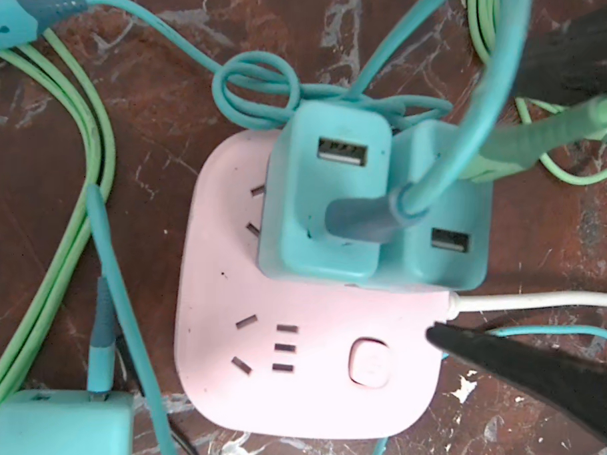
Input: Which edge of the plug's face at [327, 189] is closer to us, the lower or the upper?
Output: the lower edge
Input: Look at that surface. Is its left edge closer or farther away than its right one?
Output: closer
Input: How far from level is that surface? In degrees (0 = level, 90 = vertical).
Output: 2 deg
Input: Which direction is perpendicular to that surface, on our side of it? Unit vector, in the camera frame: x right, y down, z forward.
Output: x=0.25, y=-0.10, z=-0.96
